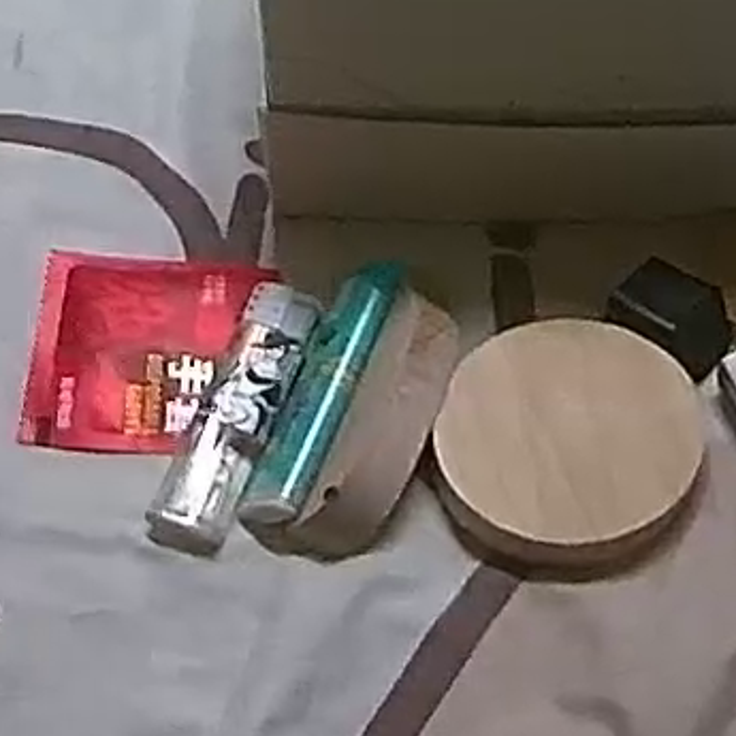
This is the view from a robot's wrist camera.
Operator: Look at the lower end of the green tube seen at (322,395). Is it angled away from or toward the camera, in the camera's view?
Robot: toward
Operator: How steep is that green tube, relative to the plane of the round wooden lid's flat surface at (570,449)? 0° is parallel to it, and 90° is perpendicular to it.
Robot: 2°
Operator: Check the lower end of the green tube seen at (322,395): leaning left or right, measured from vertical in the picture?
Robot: left
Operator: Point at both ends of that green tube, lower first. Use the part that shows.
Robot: (261,529) and (381,258)
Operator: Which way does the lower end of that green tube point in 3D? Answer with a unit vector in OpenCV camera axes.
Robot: (-0.33, 0.84, -0.42)
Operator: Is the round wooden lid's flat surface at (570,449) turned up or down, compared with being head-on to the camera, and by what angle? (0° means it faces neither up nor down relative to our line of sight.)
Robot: 26° up
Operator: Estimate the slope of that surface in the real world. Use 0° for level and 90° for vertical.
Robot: 3°
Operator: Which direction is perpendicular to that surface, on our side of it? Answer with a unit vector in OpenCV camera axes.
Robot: (-0.02, -0.49, -0.87)
